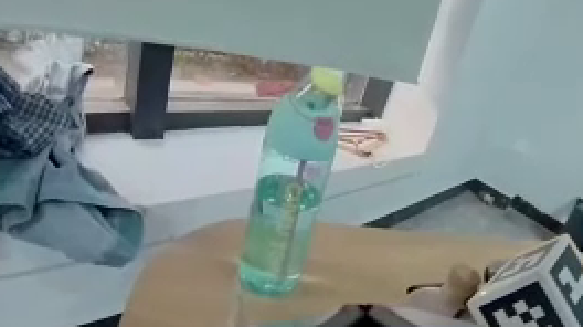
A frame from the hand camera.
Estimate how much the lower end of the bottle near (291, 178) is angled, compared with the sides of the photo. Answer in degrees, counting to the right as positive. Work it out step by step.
Ends: lower (264, 295); upper (321, 66)
Result: -14
